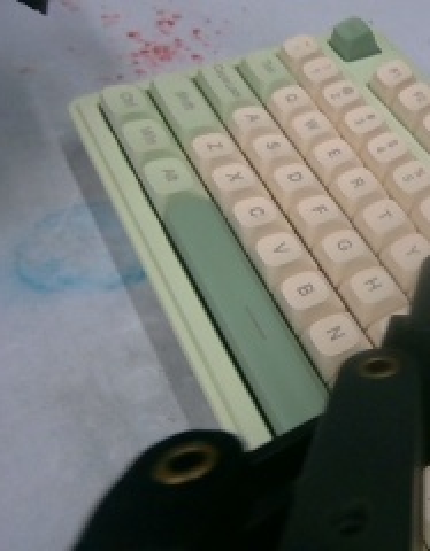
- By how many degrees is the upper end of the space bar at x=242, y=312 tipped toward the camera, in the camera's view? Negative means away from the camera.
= -35
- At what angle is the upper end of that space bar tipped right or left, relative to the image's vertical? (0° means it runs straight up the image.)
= 29° left
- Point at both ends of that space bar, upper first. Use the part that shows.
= x=177, y=194 and x=304, y=421
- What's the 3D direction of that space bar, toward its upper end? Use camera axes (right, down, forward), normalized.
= (-0.35, -0.71, 0.61)
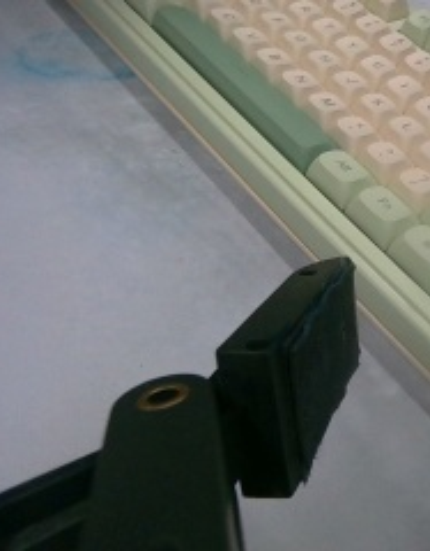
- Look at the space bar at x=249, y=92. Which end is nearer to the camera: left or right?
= right
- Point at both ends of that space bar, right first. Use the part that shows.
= x=323, y=160 and x=159, y=10
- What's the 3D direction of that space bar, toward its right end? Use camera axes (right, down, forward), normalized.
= (0.48, 0.63, -0.61)
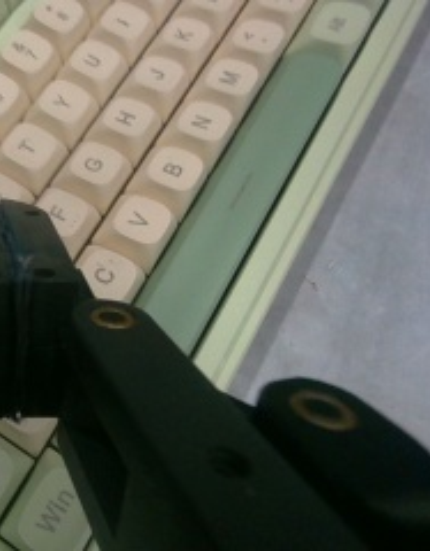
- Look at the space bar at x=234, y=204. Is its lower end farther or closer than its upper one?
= closer
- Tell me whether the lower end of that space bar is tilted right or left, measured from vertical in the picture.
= left
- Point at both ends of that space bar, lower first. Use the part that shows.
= x=159, y=337 and x=326, y=43
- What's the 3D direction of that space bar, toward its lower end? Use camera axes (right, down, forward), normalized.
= (-0.39, 0.79, -0.48)
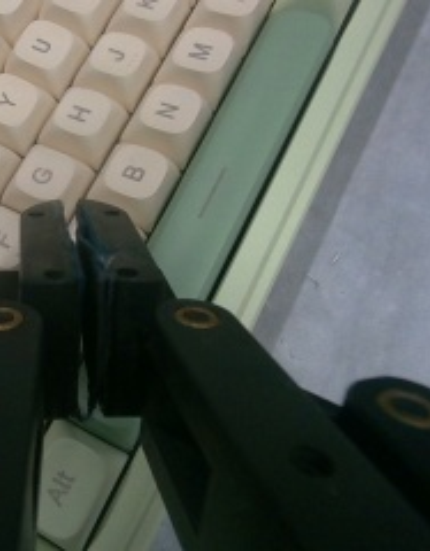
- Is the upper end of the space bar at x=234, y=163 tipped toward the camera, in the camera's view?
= nope
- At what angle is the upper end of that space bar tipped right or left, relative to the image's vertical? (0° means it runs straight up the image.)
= 27° right
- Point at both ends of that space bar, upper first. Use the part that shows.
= x=313, y=10 and x=169, y=290
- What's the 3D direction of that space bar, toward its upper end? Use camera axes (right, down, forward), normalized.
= (0.40, -0.85, 0.35)
